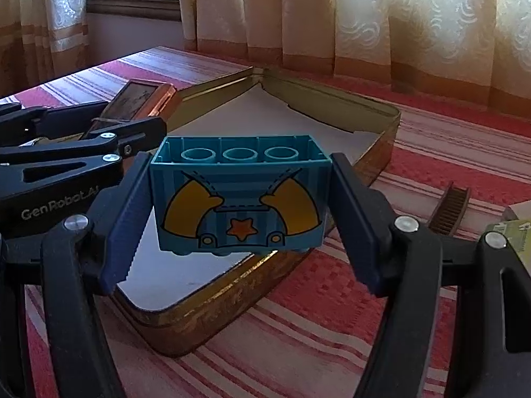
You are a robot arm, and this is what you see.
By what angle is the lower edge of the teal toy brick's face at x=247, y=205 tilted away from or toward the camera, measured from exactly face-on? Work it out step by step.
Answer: Normal (right, down, forward): [0.10, 0.39, -0.92]
Result: 24° away from the camera
